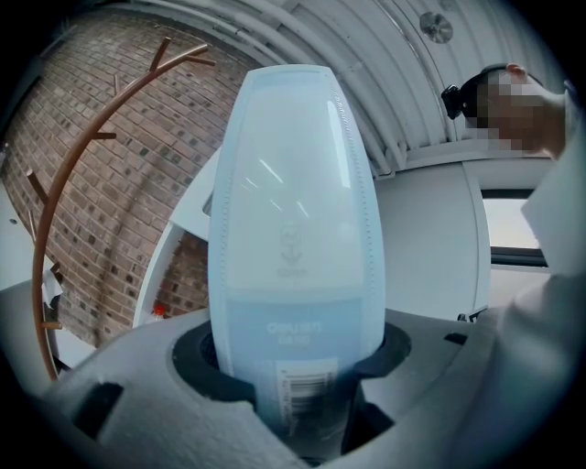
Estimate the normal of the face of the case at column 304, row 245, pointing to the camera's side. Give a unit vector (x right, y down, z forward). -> (0.00, -0.15, -0.99)
